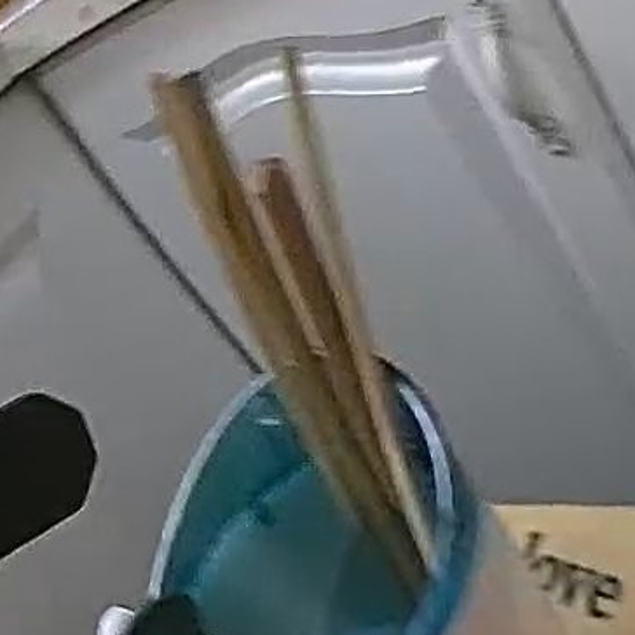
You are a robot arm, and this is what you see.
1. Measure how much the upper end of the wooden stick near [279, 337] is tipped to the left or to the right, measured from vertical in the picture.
left by 25°
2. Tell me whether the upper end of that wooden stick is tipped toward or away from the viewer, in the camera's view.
toward
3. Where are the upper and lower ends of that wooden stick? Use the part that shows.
[167, 72] and [411, 595]
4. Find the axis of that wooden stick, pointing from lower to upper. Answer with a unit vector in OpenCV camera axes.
x=-0.42, y=-0.88, z=-0.22
